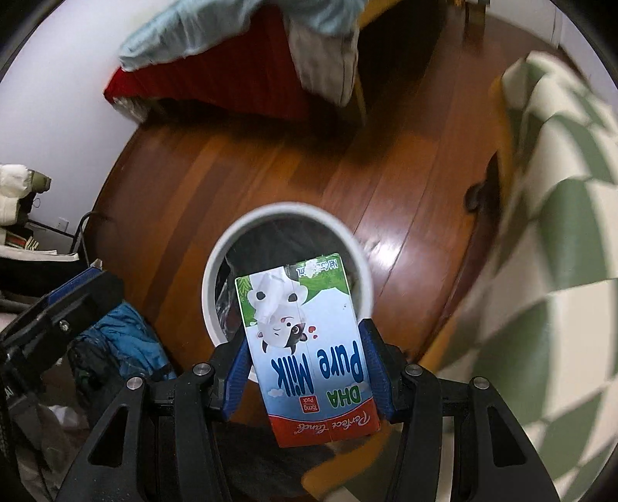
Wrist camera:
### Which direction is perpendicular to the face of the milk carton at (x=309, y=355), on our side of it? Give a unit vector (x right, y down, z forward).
[-0.09, -0.28, -0.96]

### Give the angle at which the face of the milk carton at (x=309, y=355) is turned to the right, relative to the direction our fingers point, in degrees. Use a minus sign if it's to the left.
-6

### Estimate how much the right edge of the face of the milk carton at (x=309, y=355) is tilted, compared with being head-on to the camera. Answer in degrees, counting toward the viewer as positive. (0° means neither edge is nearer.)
5

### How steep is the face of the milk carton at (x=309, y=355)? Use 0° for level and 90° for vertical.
12°

